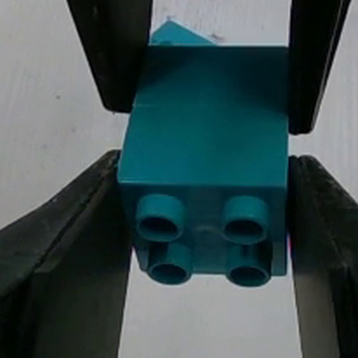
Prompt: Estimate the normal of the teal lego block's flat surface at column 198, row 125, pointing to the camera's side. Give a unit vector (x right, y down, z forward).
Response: [-0.13, -0.58, -0.81]

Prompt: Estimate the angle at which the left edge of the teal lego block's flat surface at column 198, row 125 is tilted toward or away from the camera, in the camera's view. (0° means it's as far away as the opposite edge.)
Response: 8 degrees away

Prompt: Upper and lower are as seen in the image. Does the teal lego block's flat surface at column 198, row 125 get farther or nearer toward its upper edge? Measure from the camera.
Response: Farther

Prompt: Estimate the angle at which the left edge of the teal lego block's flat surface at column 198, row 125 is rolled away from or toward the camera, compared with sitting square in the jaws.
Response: 3 degrees away

